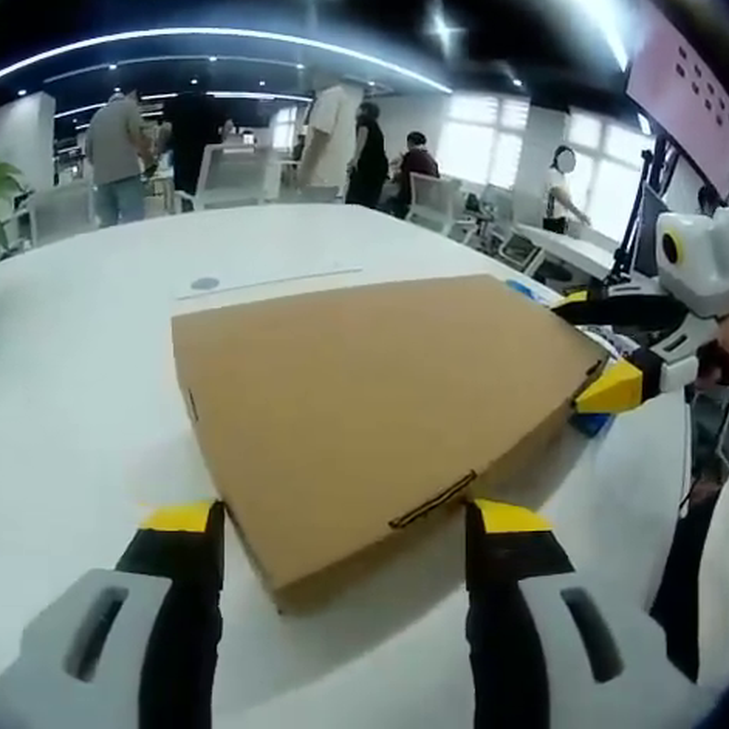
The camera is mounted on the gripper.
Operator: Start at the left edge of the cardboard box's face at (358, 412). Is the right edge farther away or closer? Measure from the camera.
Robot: farther away
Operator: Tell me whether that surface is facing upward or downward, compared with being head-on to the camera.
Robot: up
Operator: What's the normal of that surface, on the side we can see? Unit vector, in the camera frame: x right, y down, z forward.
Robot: x=0.18, y=-0.77, z=-0.61
